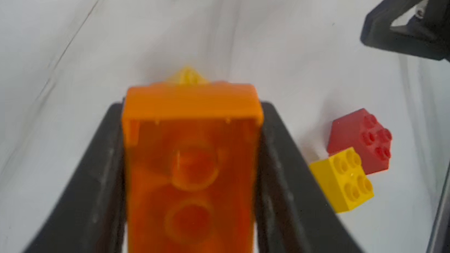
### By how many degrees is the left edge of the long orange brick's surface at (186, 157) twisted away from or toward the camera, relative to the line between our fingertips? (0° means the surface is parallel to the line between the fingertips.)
5 deg toward.

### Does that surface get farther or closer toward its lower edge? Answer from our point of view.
Farther.

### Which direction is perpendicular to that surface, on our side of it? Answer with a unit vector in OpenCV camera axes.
[0.17, 0.55, -0.82]

